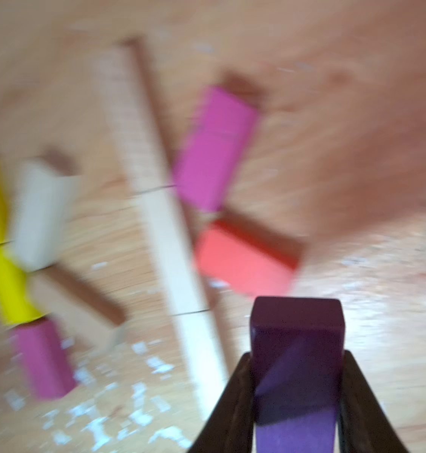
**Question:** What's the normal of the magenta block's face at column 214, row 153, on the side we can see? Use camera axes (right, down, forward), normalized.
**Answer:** (-0.48, 0.22, -0.85)

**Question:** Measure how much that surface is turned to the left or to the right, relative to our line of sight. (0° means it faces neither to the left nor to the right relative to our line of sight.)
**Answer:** 28 degrees to the left

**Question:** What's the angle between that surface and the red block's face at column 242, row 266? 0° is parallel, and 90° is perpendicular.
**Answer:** 2 degrees

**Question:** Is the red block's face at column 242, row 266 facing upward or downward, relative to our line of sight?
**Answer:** Downward

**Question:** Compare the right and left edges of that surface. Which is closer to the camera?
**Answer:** The right edge

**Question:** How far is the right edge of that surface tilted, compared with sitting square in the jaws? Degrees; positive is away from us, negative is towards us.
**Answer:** -12

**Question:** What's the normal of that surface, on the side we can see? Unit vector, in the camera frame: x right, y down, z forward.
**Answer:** (-0.51, 0.20, -0.84)

